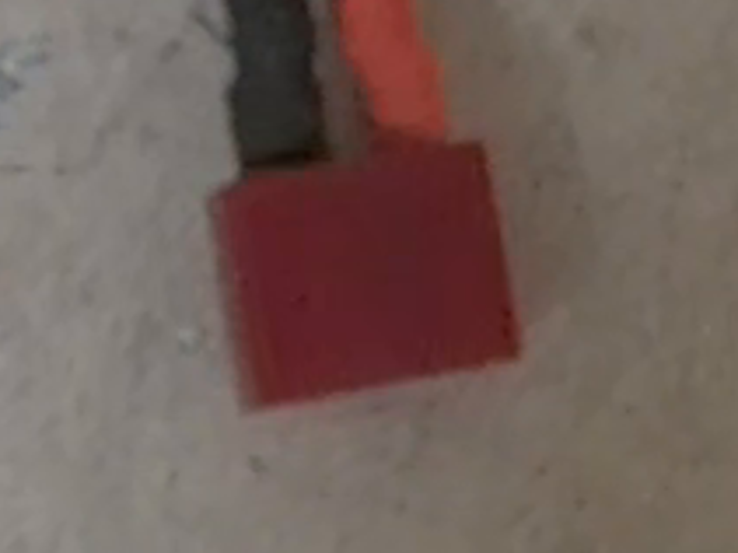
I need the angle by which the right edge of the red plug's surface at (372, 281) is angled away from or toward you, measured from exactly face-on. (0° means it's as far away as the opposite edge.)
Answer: Away from me by 4°.
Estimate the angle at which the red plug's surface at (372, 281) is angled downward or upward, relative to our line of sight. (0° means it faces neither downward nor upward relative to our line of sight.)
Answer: Downward by 5°.
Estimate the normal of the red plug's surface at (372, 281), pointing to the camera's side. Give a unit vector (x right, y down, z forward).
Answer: (0.07, 0.09, -0.99)
